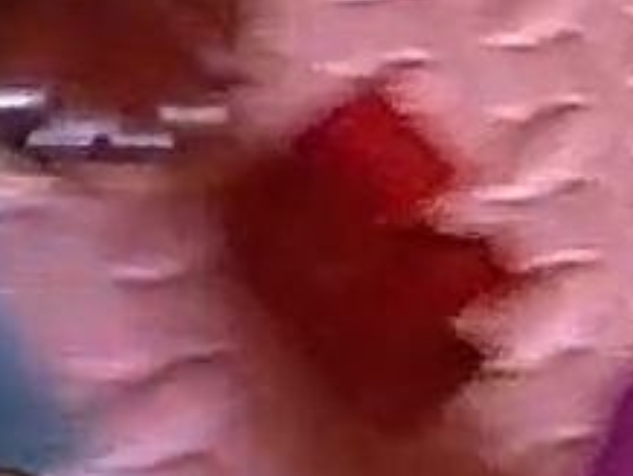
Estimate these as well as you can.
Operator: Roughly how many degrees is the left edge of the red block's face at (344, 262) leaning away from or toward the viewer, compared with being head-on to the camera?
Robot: 42 degrees away
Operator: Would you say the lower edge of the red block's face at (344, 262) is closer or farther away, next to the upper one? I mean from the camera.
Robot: Farther away
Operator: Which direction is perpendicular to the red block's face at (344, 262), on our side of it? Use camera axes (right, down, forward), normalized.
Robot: x=-0.64, y=0.34, z=-0.69
